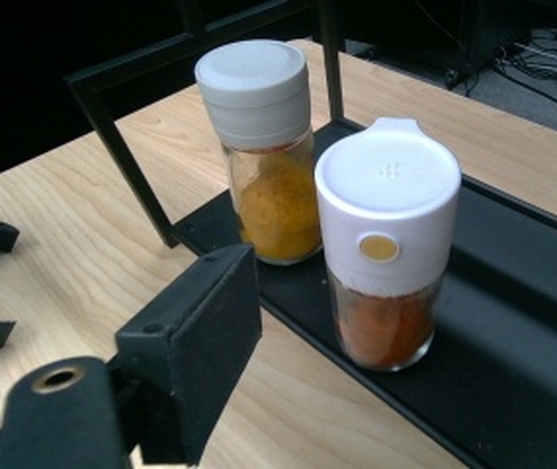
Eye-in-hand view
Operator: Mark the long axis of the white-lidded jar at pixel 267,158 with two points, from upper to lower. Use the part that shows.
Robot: 244,40 and 287,264
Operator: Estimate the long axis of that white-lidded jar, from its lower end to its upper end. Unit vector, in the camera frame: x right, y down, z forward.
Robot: [-0.14, -0.70, -0.70]
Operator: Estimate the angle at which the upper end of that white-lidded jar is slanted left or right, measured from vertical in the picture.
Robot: Left by 11°.
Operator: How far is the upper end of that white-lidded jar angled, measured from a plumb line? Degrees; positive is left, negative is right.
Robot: -3
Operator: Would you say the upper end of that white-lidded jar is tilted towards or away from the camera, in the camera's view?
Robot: Towards the camera.
